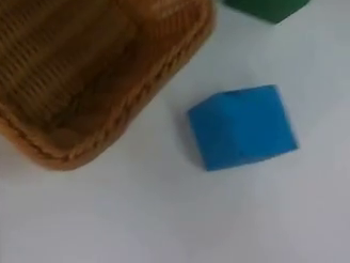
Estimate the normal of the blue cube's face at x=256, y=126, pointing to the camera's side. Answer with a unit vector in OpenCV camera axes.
[0.39, -0.25, -0.89]
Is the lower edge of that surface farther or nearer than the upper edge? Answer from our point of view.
nearer
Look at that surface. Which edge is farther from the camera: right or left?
the right edge
